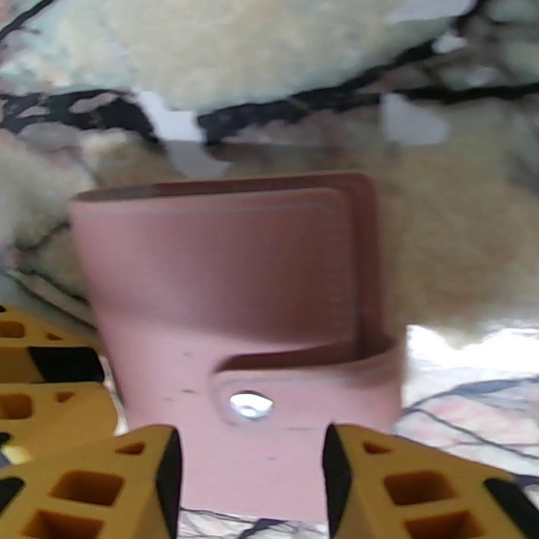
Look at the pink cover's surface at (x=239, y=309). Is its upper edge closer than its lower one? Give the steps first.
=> Normal (right, down, forward): (-0.23, 0.36, -0.90)
Result: Yes.
